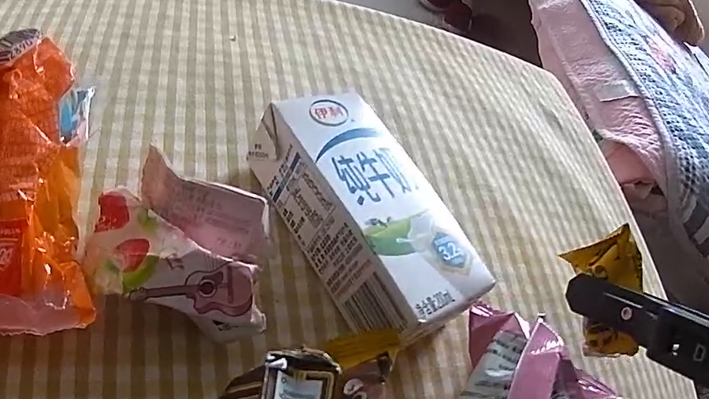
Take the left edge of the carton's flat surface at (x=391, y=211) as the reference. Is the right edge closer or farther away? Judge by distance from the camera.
Farther away
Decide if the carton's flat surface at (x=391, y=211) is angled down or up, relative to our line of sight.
Up
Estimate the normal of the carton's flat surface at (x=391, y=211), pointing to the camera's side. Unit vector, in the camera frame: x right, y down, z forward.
(0.43, -0.60, -0.67)
